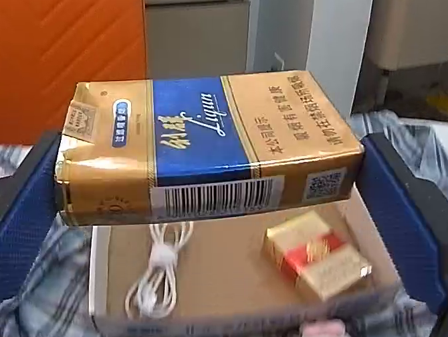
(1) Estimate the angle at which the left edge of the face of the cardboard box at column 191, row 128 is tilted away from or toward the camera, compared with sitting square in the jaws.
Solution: 1 degree toward the camera
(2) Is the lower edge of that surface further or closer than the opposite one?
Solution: closer
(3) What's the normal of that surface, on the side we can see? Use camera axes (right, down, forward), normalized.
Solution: x=0.05, y=-0.72, z=-0.69
